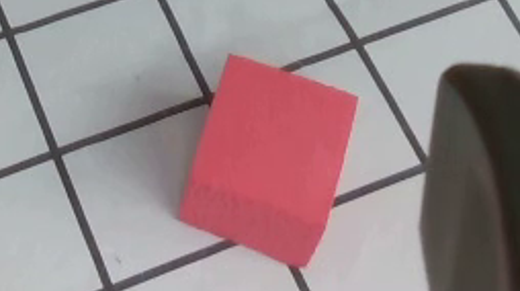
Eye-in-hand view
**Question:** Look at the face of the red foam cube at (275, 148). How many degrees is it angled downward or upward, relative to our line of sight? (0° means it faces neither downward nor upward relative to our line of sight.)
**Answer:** up by 18°

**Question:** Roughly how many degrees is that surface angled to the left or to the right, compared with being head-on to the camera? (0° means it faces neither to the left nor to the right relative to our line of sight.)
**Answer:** right by 6°

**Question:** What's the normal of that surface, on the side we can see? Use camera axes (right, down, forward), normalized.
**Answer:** [0.08, -0.31, -0.95]

